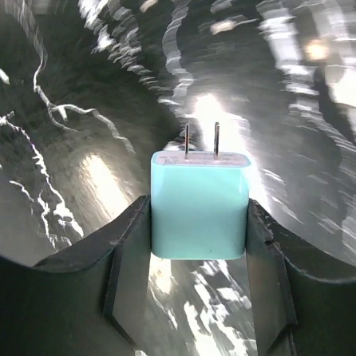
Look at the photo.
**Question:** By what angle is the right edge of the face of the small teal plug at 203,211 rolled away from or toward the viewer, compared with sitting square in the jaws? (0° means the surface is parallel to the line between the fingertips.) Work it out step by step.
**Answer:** Normal (right, down, forward): [-0.04, 0.26, -0.96]
Line between the fingertips: [1.00, 0.01, -0.08]
Result: away by 2°

